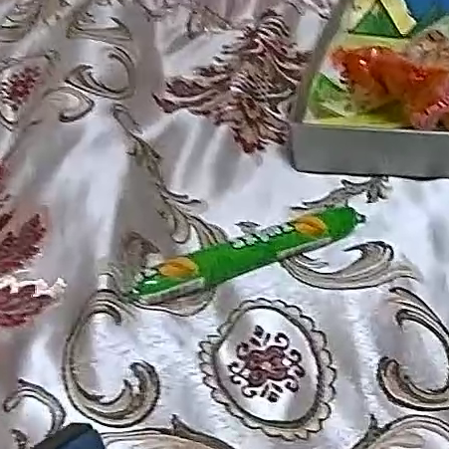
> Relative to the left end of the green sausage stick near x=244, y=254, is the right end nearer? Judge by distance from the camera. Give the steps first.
Ends: right x=361, y=214; left x=128, y=295
Axis, left to right (right, down, forward): x=0.87, y=-0.28, z=0.41
Result: No
